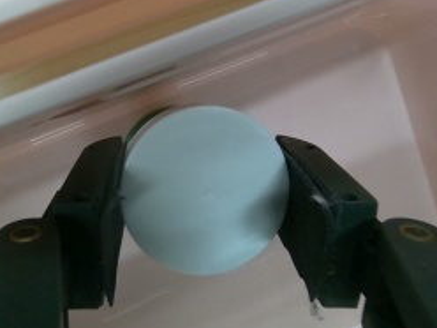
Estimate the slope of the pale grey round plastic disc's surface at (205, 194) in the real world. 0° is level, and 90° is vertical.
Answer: 4°
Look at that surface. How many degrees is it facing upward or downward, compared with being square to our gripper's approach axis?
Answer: Up by 13°
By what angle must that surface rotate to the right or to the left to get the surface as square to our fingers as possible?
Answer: Turn it left by 3°
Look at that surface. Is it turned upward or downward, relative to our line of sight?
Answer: Down
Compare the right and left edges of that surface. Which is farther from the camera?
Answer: Right
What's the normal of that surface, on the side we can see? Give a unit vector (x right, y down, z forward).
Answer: (0.19, 0.13, -0.97)
